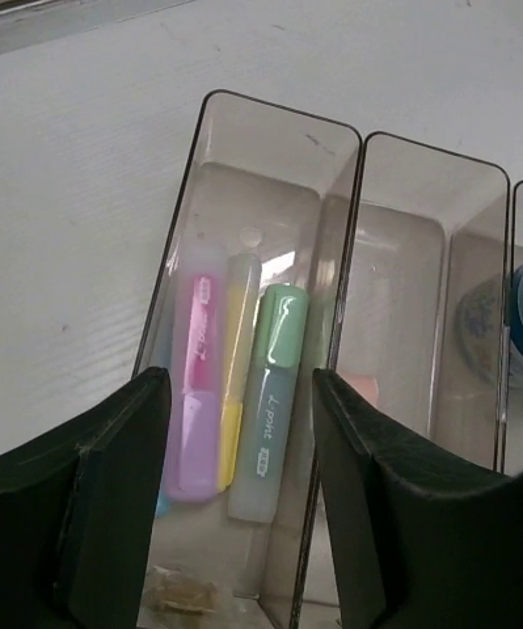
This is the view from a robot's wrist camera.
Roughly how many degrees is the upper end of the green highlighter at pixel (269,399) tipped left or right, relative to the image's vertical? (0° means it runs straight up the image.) right by 9°
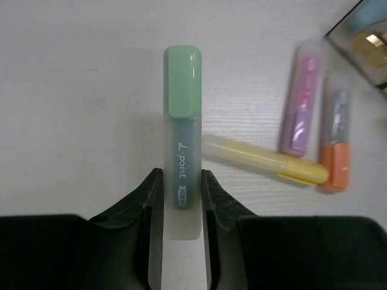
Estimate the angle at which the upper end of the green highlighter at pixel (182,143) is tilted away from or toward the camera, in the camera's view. toward by 4°
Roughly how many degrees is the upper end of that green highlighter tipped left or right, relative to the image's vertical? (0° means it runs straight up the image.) right by 1°
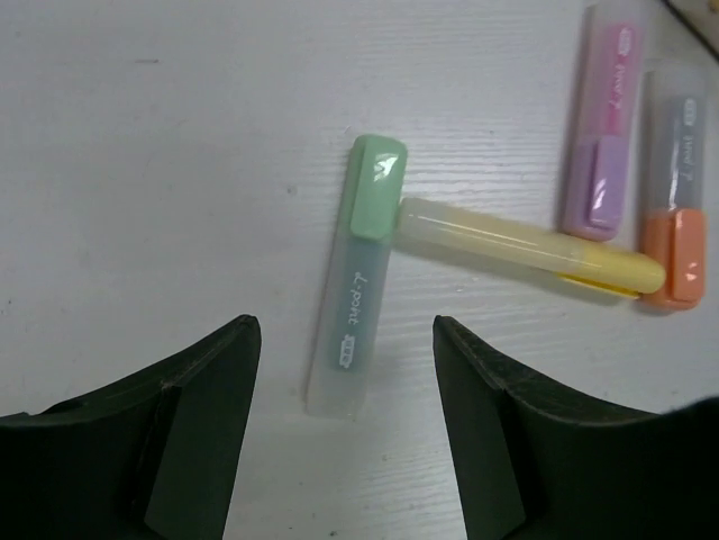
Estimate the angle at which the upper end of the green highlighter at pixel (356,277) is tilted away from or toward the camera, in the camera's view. toward by 3°
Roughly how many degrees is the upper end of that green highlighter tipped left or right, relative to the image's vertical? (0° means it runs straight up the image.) right by 10°
